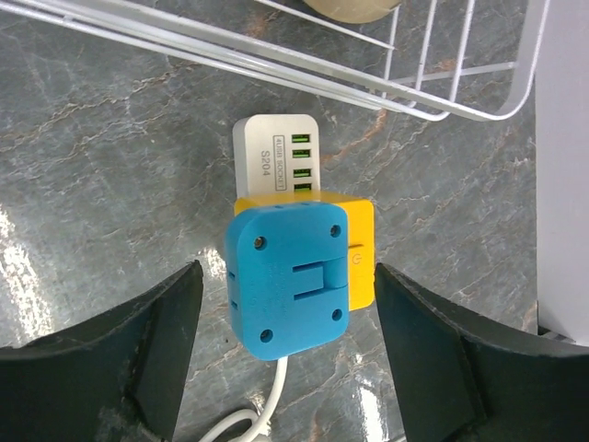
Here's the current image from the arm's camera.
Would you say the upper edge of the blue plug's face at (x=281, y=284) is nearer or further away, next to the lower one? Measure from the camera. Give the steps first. Normal (right, down, forward): x=0.46, y=0.13, z=-0.88
Result: nearer
